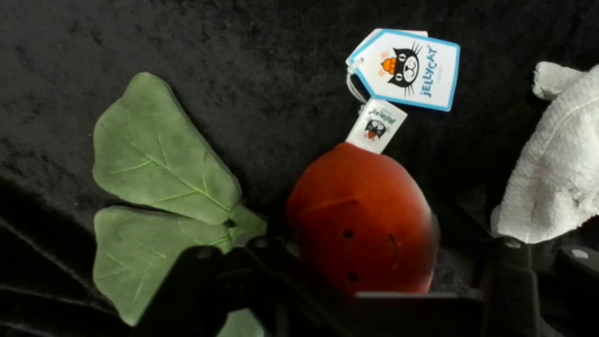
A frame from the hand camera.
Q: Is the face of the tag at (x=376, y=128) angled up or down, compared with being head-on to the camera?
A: down
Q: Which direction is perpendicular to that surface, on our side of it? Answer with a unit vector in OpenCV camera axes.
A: (0.03, 0.28, -0.96)
